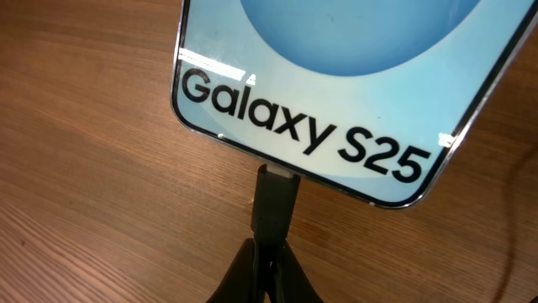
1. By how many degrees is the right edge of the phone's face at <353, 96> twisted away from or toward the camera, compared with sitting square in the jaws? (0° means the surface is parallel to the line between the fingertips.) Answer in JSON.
{"direction": "toward", "degrees": 16}
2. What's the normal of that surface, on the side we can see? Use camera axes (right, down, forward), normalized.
(-0.28, 0.28, -0.92)
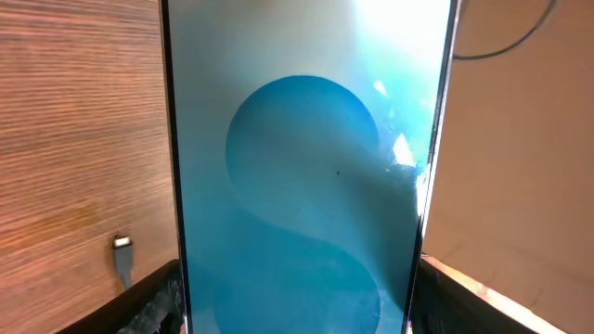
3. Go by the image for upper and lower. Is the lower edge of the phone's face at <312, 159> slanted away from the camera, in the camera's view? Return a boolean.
True
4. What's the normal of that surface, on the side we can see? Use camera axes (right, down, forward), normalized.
(0.03, 0.25, -0.97)
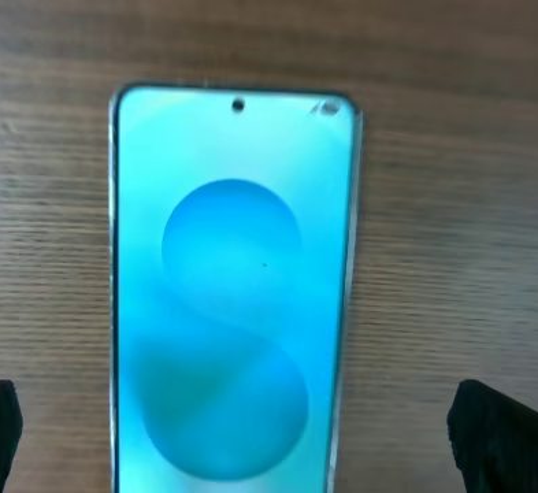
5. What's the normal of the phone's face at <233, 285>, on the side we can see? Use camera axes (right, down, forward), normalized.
(0.13, 0.14, -0.98)
